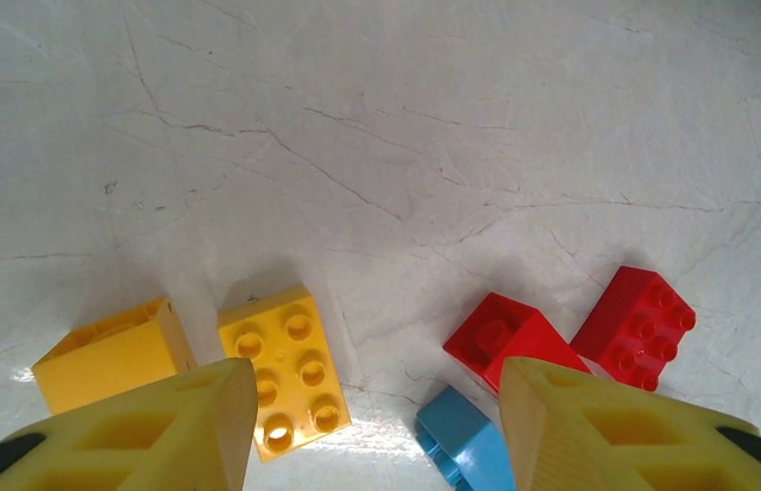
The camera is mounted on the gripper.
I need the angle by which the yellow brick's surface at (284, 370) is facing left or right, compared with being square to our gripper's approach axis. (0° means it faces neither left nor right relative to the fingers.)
23° right

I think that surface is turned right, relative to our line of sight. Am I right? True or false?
true

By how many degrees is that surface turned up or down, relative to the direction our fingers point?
27° up

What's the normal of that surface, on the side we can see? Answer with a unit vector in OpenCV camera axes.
(0.36, 0.05, -0.93)

